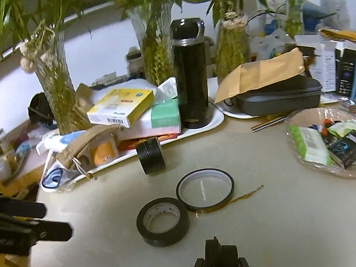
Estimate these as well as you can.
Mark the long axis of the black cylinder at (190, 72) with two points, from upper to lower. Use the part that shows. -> (185, 18) and (197, 128)
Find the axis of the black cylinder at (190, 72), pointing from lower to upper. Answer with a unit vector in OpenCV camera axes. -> [-0.17, -0.86, -0.48]
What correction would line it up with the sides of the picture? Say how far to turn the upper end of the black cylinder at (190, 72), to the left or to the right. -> turn it 6° right
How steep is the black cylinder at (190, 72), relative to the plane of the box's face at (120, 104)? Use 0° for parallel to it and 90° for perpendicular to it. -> 79°
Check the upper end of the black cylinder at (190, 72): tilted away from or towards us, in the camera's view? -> towards
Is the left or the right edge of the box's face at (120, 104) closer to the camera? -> right
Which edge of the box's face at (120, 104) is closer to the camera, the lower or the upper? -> lower
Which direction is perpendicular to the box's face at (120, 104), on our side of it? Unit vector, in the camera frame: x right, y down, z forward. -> [-0.12, -0.76, -0.64]
